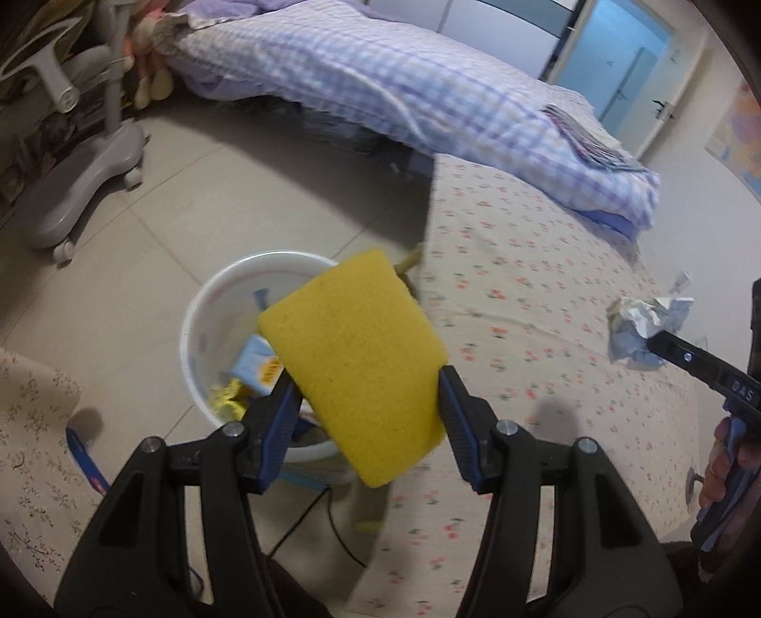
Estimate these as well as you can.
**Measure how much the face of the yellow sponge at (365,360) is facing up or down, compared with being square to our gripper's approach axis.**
up by 35 degrees

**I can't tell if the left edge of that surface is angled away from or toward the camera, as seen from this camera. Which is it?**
toward the camera

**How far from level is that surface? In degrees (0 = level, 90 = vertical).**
11 degrees

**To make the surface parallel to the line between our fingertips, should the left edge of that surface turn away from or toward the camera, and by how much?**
turn it away from the camera by 13 degrees

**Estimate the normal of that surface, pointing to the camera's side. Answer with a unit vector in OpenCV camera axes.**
(0.27, -0.30, -0.91)

